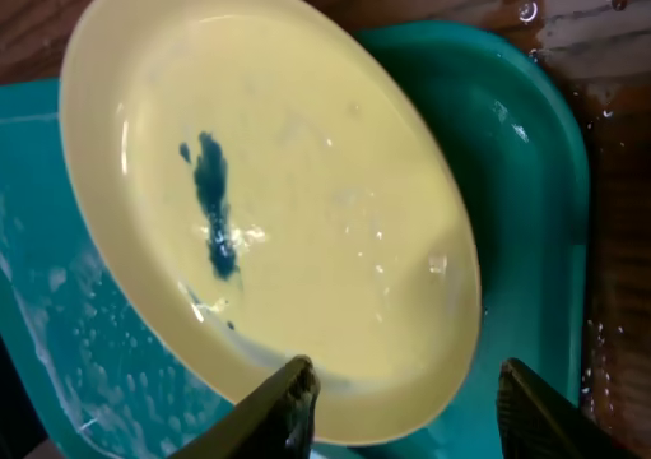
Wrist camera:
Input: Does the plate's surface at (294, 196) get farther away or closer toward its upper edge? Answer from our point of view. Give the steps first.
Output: Normal (right, down, forward): x=-0.54, y=0.39, z=-0.74
Result: Closer.
